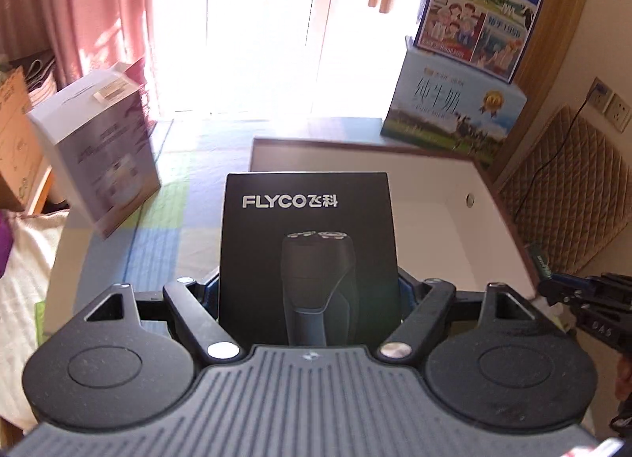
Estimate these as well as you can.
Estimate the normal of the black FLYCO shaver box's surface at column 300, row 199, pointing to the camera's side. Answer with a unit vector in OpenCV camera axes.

x=0.04, y=-0.28, z=-0.96

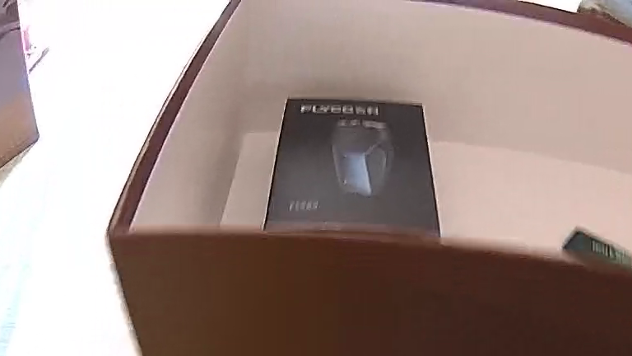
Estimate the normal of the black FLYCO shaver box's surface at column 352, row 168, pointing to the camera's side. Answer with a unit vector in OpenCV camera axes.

x=0.04, y=-0.81, z=-0.59

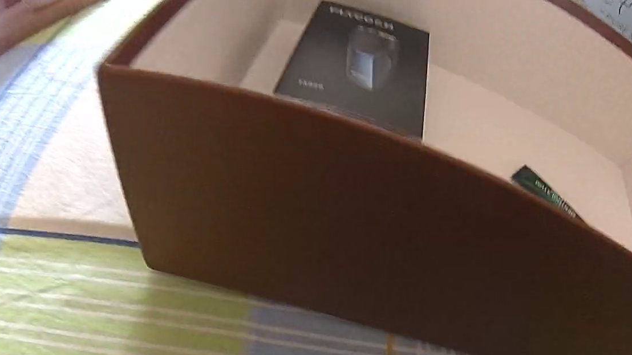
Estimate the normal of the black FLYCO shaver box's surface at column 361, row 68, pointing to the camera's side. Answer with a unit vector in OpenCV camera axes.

x=0.21, y=-0.61, z=-0.77

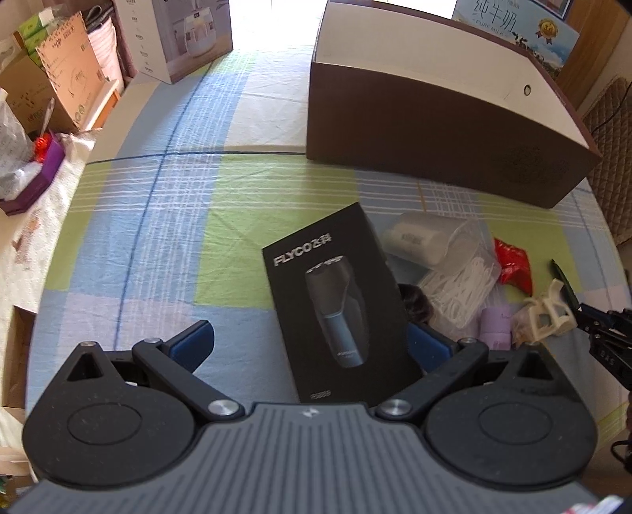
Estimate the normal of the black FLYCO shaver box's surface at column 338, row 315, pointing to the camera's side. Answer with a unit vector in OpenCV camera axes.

x=-0.41, y=-0.28, z=-0.87

